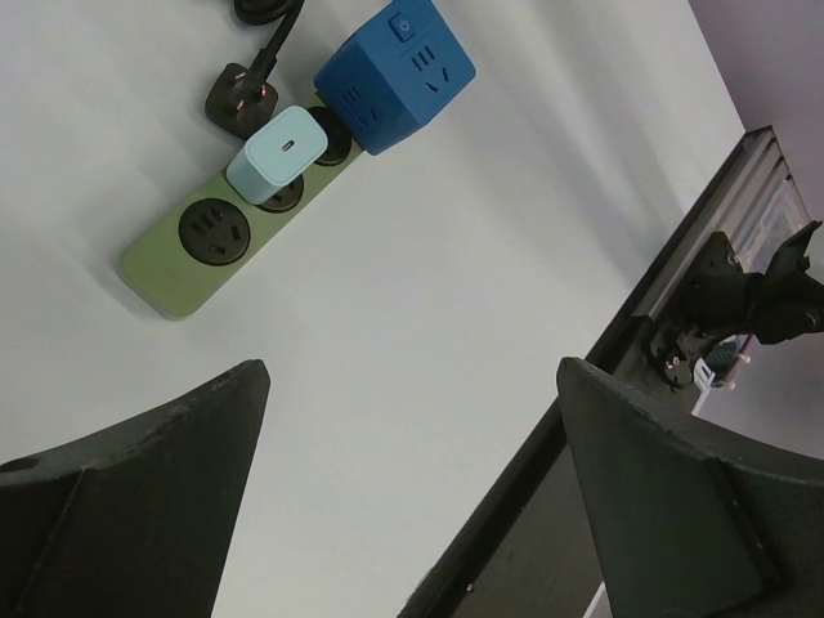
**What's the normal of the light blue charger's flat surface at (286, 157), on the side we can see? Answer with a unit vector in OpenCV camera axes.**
[0.51, -0.01, -0.86]

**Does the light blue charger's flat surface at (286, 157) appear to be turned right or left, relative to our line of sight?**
right

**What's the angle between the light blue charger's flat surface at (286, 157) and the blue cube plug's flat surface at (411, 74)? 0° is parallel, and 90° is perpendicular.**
1°

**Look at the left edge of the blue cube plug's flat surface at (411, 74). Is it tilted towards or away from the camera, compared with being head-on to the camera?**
towards the camera

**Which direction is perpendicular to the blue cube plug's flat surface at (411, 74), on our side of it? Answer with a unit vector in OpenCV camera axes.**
[0.50, -0.01, -0.86]

